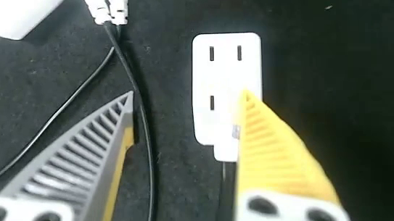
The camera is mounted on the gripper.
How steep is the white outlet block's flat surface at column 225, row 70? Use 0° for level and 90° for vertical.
1°.
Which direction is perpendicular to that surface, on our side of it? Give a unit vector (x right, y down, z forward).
(-0.09, 0.07, -0.99)
